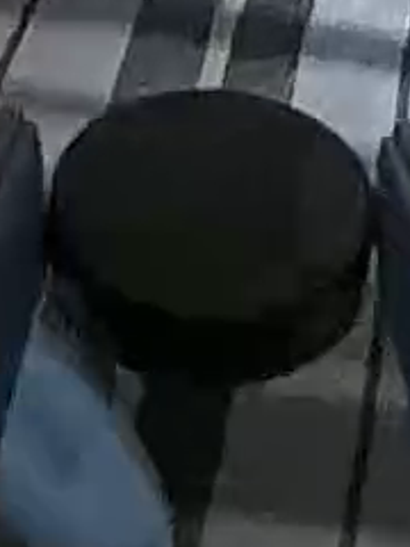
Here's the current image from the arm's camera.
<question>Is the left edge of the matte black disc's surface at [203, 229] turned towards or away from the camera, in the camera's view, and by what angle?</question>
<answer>5° away from the camera</answer>
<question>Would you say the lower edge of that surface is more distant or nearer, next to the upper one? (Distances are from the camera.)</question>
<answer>Nearer</answer>
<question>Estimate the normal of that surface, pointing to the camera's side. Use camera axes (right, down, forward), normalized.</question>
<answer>x=-0.06, y=-0.60, z=-0.80</answer>
